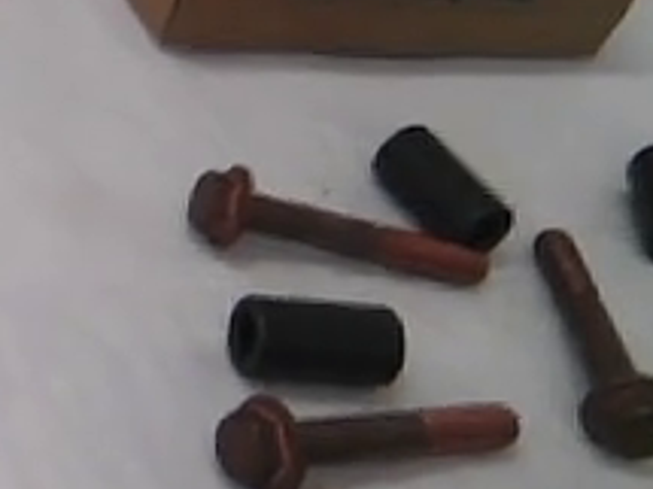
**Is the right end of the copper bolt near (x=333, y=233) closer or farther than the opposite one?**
Farther

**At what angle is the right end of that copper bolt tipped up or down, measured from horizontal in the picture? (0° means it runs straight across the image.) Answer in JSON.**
{"direction": "down", "degrees": 14}

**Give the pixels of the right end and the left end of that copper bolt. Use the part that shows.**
(x=487, y=271) and (x=190, y=197)

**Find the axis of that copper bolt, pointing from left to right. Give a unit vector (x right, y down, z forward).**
x=0.86, y=0.22, z=0.45

